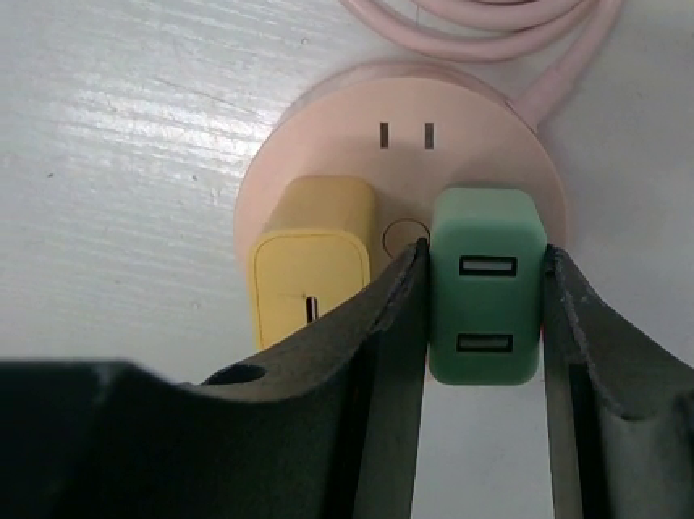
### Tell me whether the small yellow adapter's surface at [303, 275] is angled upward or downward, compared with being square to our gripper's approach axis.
upward

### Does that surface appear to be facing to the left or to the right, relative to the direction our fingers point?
to the right

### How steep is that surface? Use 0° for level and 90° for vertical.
3°

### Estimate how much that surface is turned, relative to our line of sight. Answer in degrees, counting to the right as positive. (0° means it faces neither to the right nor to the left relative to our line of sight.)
-6

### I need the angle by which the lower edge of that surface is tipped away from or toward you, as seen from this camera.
28° away from me

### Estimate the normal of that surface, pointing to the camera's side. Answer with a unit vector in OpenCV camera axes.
x=-0.04, y=0.44, z=-0.90

